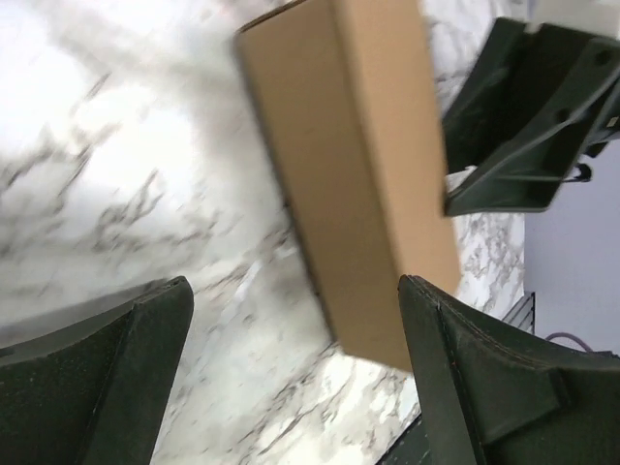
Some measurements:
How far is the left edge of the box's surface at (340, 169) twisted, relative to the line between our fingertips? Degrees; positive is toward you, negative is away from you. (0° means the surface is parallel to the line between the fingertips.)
-29
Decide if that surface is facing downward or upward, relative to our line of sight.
Downward
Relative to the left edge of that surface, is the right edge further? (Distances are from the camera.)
No
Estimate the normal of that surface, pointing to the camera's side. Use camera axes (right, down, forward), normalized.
[-0.48, 0.49, -0.73]
